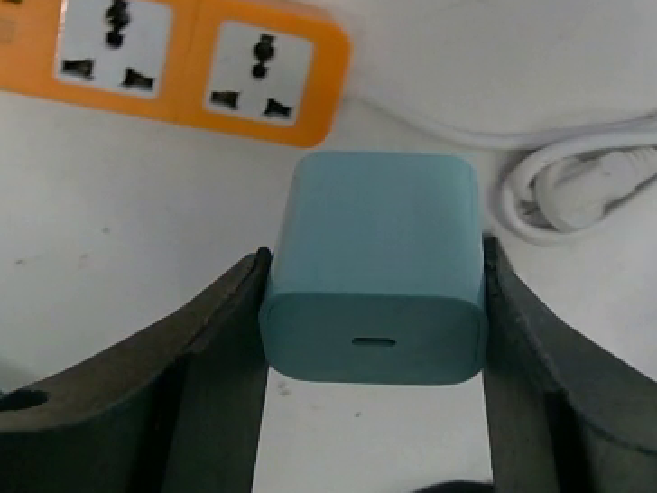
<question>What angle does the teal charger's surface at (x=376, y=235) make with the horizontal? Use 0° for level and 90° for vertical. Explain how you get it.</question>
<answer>Normal (right, down, forward): x=-0.04, y=-0.73, z=-0.68
Up: x=0.17, y=0.47, z=-0.87
Result: 76°</answer>
